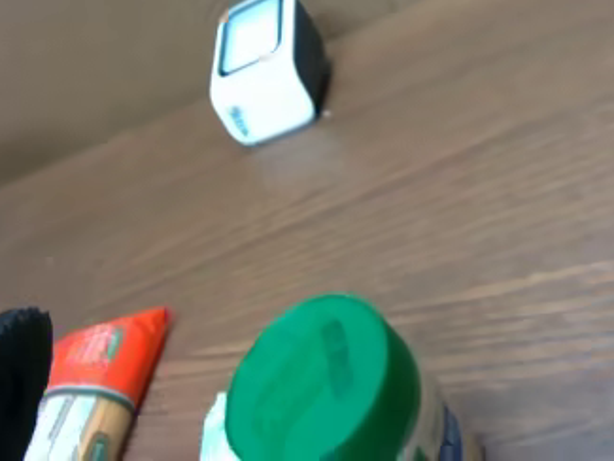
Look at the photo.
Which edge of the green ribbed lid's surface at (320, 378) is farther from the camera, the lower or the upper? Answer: The upper edge
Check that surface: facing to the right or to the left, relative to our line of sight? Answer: To the left
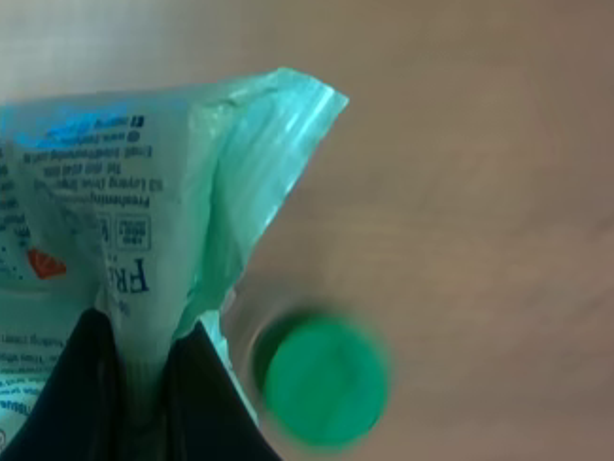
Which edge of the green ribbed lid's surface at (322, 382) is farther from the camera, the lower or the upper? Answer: The lower edge
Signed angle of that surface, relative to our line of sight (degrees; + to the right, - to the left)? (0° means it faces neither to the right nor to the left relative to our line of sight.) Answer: 26
